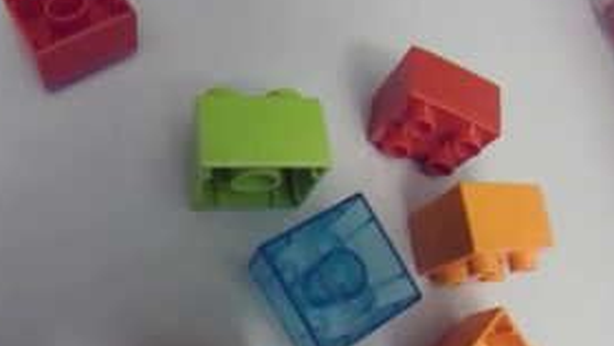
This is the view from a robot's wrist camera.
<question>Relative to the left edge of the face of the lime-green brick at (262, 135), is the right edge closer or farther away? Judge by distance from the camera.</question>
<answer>Farther away</answer>
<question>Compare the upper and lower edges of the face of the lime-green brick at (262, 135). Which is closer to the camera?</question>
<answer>Lower</answer>
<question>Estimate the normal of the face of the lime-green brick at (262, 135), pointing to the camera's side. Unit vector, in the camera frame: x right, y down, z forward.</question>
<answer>(0.28, -0.38, -0.88)</answer>
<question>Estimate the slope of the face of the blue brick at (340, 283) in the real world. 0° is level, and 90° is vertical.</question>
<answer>4°</answer>
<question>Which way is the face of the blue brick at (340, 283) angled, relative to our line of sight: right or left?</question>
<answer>Right</answer>
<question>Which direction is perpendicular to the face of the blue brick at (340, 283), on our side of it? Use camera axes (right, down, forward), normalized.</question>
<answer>(0.22, -0.39, -0.90)</answer>
